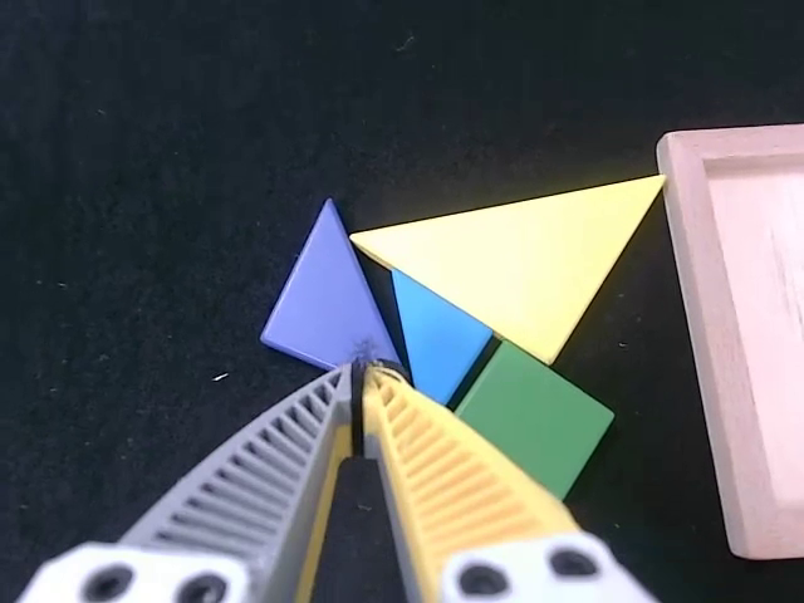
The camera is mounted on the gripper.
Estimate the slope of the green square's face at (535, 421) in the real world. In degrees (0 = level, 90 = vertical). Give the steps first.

Normal (right, down, forward): [0.00, -0.21, -0.98]
Up: [-0.03, -0.29, -0.96]
Result: 5 deg

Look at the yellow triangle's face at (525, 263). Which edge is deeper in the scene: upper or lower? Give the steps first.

Normal (right, down, forward): [-0.01, -0.25, -0.97]
Result: upper

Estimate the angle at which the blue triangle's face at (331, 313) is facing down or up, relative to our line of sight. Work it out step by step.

Normal (right, down, forward): [-0.06, -0.31, -0.95]
Result: 17 deg up

